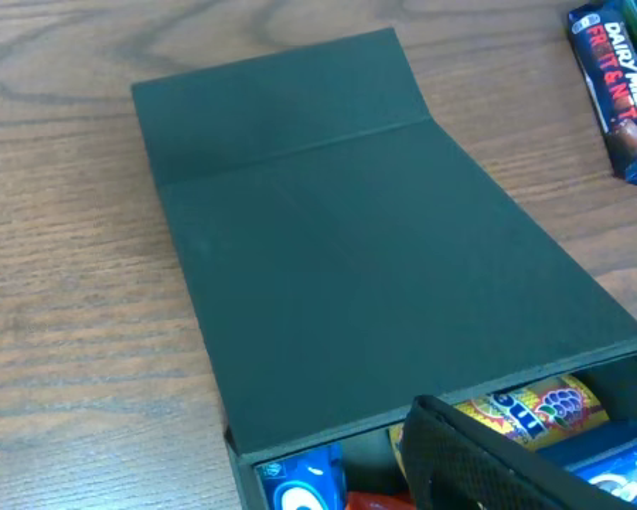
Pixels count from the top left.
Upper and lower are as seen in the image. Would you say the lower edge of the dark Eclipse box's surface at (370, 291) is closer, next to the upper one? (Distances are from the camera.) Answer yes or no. Yes.
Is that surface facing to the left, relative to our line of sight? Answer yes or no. No.
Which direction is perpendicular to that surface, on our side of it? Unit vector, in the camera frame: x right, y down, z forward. (0.17, -0.63, -0.76)
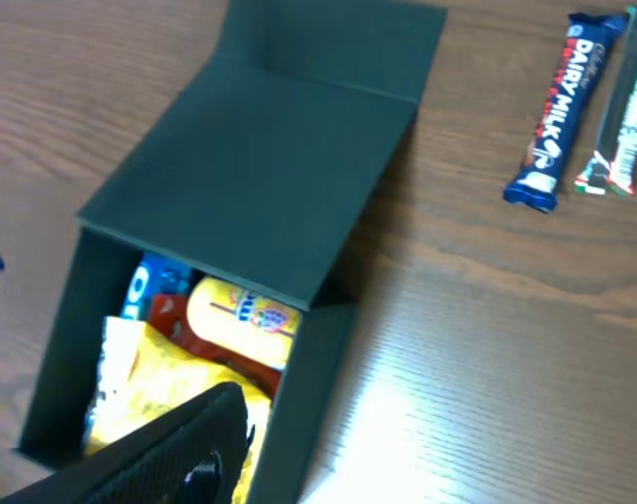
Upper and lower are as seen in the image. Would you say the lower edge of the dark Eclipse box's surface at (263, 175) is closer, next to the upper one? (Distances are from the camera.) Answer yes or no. Yes.
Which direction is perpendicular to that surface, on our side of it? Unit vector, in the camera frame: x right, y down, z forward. (-0.30, -0.45, -0.84)
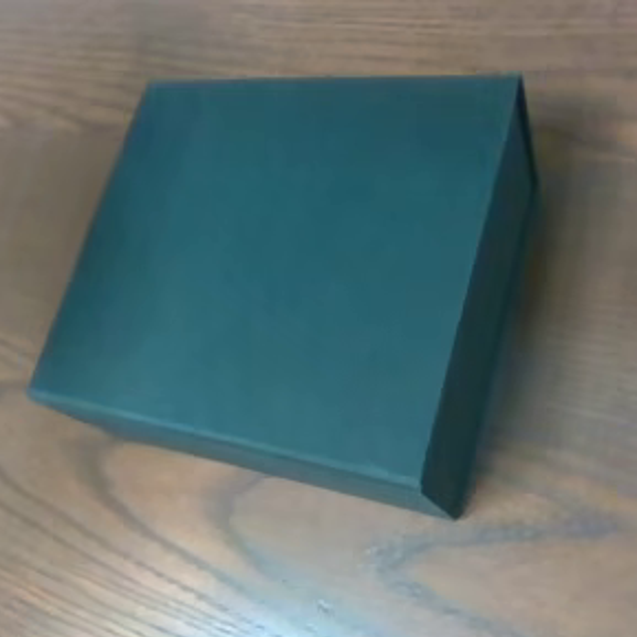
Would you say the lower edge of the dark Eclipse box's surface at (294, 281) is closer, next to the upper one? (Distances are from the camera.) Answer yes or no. Yes.
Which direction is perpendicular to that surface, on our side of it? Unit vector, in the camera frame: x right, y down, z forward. (-0.37, -0.38, -0.85)
